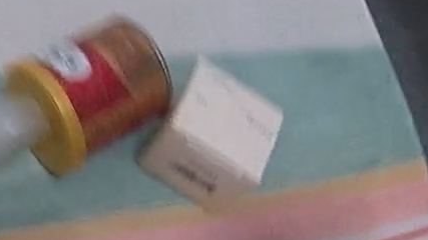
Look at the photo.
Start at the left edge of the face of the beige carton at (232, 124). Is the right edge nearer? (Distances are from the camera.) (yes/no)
no
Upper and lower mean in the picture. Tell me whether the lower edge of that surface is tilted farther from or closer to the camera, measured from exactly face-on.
closer
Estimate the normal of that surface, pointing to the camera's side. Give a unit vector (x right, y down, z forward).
[0.42, -0.38, -0.83]
